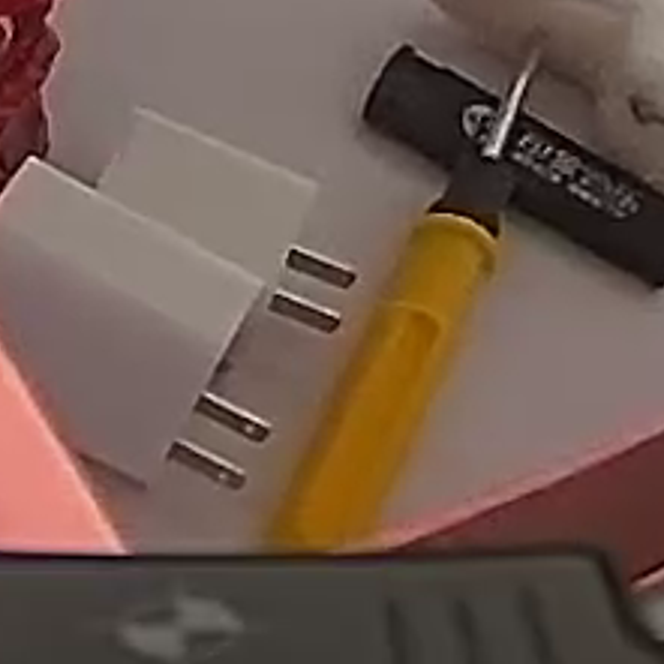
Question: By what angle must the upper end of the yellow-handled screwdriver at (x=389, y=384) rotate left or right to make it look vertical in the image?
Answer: turn it left by 26 degrees

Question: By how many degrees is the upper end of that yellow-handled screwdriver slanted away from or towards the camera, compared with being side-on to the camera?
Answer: away from the camera by 35 degrees

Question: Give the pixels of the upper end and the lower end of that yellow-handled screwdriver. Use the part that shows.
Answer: (x=473, y=204) and (x=302, y=562)

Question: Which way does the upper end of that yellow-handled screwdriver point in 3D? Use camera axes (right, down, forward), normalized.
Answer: x=0.36, y=-0.73, z=0.58

